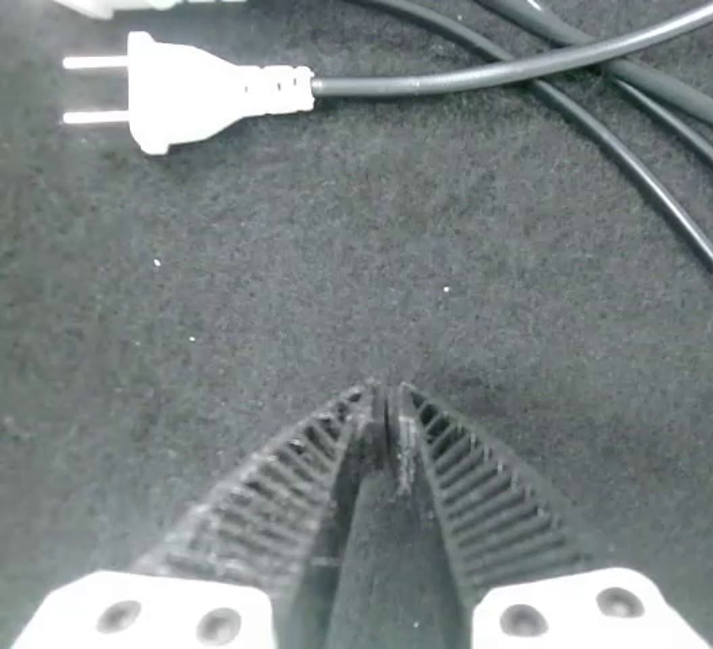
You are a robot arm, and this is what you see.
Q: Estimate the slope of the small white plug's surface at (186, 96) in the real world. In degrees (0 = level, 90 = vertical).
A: 17 degrees
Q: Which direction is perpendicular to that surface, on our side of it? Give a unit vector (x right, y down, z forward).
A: (0.07, 0.15, -0.99)
